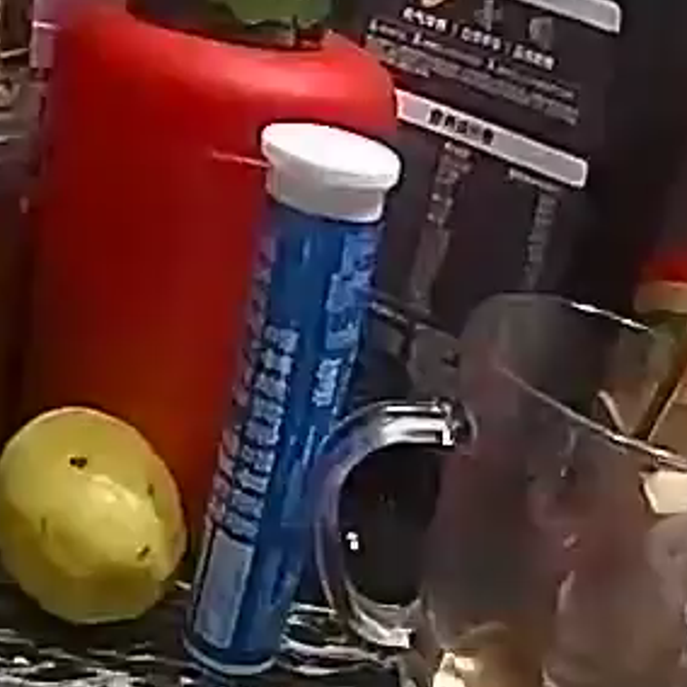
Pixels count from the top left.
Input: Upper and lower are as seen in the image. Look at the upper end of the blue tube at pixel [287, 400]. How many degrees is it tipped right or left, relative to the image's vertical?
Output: Right by 12 degrees
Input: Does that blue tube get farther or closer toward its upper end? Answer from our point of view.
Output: Closer
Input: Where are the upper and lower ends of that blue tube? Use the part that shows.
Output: [339, 125] and [220, 673]
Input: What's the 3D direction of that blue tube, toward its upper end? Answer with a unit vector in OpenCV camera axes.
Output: [0.24, -0.90, -0.35]
